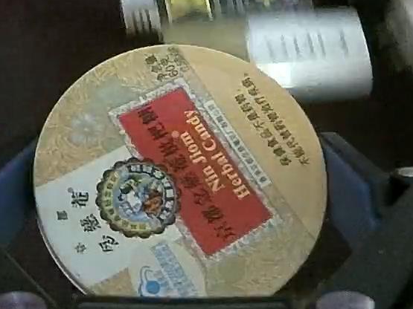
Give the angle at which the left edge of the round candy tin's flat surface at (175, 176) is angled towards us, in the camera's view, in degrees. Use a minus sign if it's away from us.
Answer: 4
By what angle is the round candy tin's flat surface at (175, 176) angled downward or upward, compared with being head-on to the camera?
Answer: upward by 18°
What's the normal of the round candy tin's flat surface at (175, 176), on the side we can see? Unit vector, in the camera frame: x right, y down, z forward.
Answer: x=0.12, y=-0.35, z=-0.93
